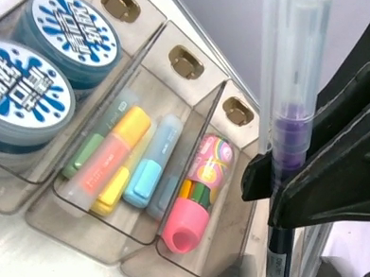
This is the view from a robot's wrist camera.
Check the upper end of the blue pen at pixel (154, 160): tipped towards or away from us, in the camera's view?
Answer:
away from us
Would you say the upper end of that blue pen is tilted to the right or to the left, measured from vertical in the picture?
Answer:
to the right
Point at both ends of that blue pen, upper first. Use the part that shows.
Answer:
(176, 116) and (132, 205)
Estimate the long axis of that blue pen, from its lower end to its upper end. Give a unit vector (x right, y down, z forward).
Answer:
[0.28, -0.62, 0.73]
